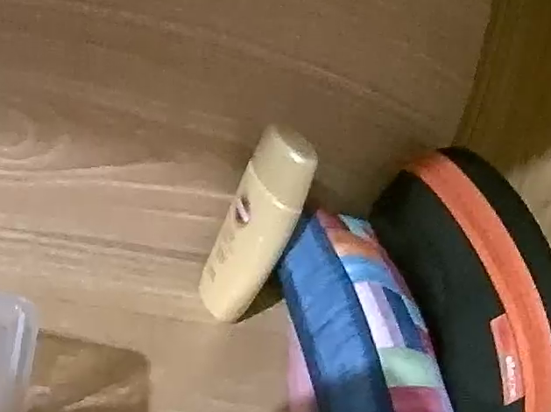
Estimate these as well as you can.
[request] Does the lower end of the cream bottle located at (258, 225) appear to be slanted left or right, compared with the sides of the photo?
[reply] Left
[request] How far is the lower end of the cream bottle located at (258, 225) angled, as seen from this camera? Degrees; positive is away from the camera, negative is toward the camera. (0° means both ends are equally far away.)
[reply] 29
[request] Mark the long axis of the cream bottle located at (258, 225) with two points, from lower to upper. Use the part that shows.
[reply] (213, 315) and (296, 132)
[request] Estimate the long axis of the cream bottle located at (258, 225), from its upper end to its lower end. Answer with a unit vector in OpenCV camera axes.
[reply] (-0.41, 0.80, 0.43)
